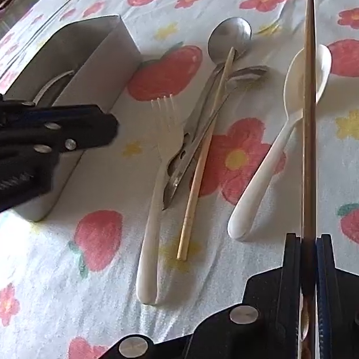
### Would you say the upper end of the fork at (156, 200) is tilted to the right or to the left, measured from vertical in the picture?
right

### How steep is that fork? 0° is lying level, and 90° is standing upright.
1 deg

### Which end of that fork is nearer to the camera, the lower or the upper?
lower

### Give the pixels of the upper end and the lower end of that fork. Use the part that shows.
(176, 97) and (144, 304)

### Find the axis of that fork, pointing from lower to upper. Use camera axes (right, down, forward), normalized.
x=0.12, y=-0.84, z=0.53

